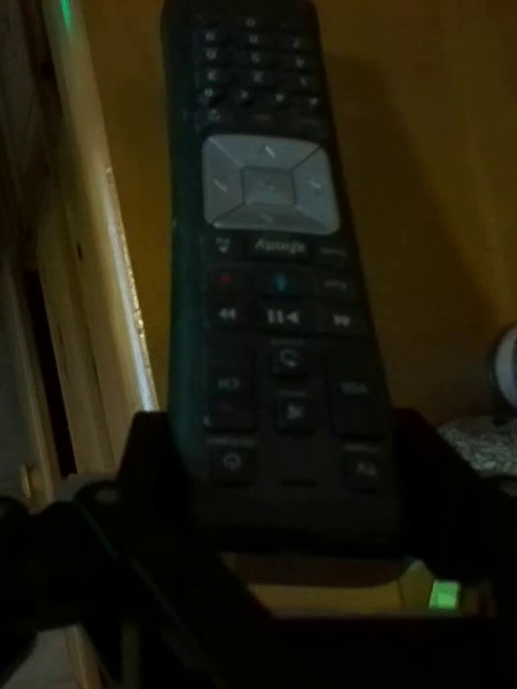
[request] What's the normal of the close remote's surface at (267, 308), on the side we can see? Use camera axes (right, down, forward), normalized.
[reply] (0.20, -0.53, -0.83)
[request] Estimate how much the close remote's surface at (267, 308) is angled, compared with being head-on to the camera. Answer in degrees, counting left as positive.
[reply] -14
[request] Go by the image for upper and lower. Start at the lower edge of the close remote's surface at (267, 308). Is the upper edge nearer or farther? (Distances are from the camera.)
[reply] Farther
